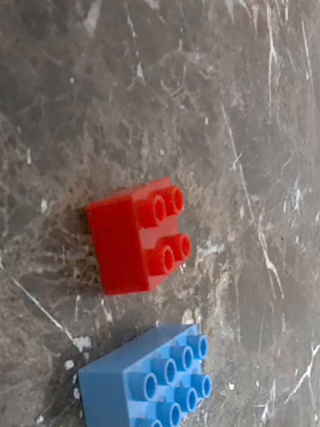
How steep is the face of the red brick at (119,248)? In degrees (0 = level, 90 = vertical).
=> 89°
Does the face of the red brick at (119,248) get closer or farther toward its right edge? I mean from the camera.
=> closer
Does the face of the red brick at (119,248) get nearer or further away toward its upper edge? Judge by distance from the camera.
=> nearer
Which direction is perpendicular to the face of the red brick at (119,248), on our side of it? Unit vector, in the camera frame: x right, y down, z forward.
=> [-0.41, 0.20, -0.89]
